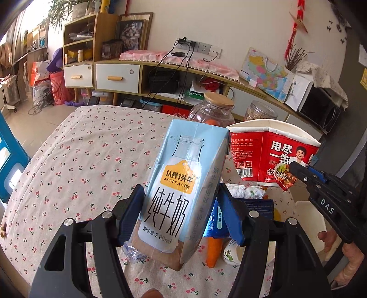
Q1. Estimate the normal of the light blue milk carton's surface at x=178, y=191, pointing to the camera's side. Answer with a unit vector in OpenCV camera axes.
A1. x=-0.24, y=-0.36, z=-0.90

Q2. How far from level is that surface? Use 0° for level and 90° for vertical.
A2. 36 degrees

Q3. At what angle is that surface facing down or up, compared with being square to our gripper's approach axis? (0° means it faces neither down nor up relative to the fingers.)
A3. 36 degrees up

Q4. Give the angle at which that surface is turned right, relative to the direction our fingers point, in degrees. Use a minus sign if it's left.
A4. -19

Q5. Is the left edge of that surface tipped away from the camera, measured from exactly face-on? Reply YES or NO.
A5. YES

